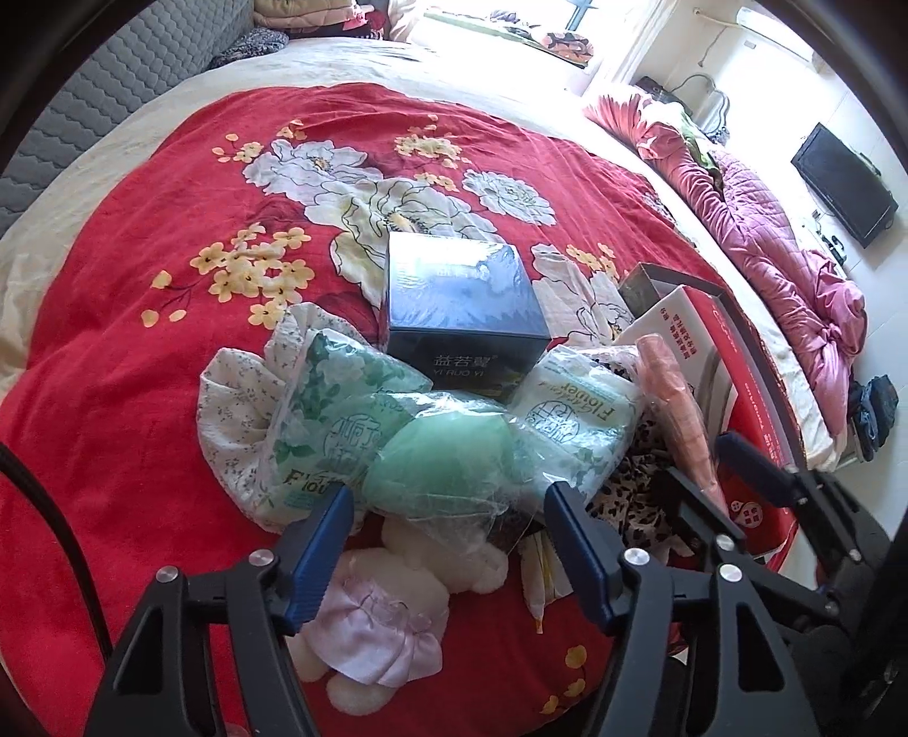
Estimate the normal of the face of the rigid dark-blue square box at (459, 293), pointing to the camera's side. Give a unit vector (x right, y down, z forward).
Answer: (0.21, -0.55, -0.81)
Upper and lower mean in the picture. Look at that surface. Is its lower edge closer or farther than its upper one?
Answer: closer
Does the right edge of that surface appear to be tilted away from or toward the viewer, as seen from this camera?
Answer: away from the viewer
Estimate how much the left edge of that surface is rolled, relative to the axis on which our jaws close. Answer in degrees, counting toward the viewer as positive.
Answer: 11
